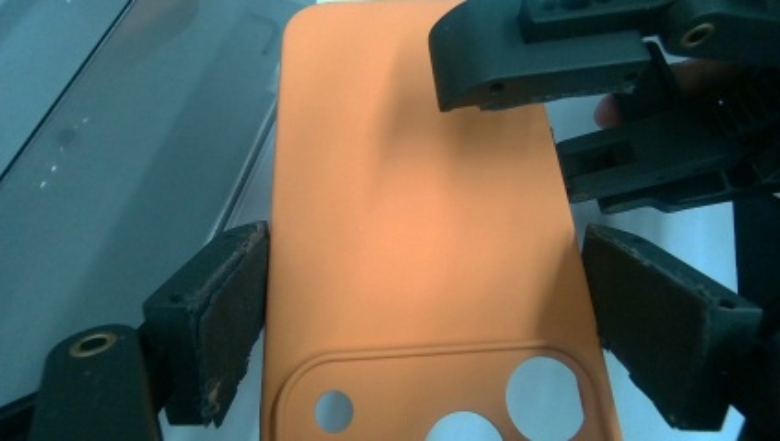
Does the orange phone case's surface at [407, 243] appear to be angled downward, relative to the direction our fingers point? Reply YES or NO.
NO
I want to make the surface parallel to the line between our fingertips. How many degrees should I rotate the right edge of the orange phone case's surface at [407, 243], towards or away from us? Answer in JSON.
{"turn": "towards", "degrees": 1}
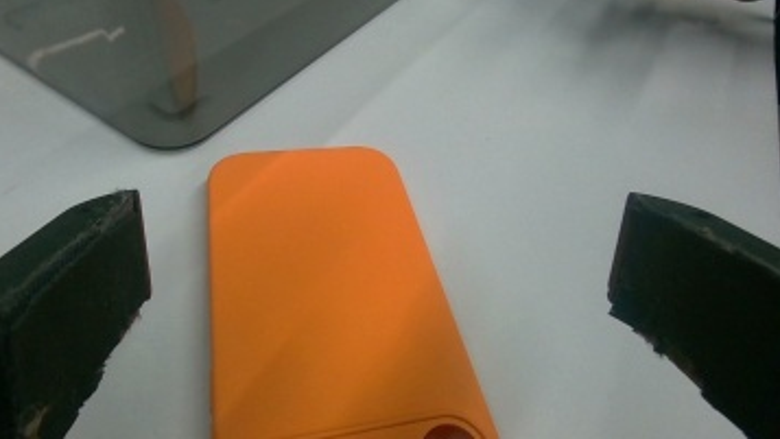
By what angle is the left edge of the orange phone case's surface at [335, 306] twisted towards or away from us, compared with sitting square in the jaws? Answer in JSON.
{"direction": "towards", "degrees": 6}
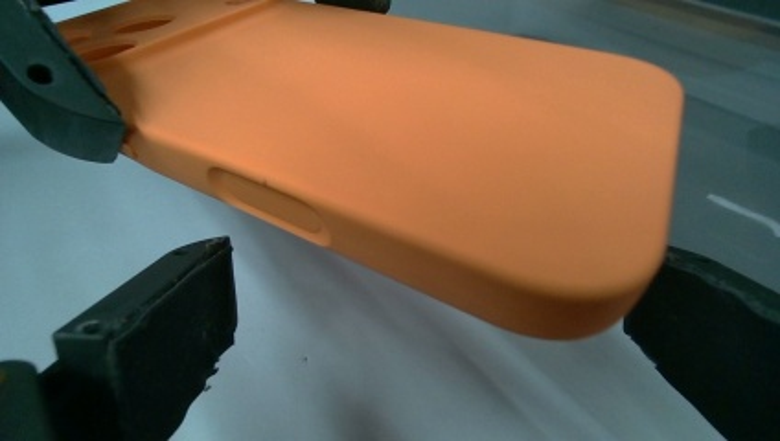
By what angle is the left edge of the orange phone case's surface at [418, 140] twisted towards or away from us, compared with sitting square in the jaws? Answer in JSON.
{"direction": "away", "degrees": 2}
